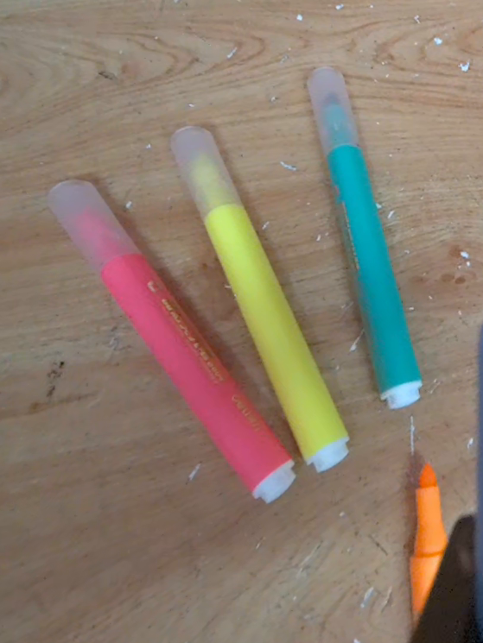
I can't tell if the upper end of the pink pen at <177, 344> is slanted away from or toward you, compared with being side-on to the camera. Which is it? away
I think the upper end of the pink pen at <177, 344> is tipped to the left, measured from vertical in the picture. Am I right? yes
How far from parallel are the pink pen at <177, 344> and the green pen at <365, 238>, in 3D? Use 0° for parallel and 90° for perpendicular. 25 deg
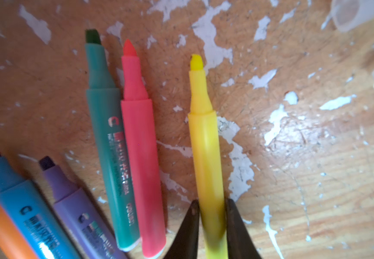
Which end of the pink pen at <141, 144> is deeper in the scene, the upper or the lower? lower
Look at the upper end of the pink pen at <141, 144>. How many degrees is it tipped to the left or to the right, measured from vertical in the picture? 7 deg left
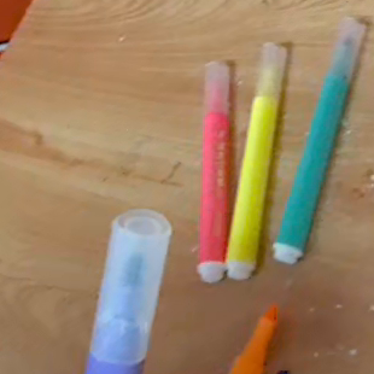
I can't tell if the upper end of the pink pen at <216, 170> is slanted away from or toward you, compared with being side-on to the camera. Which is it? away
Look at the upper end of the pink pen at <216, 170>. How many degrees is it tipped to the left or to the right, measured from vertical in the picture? 1 deg right
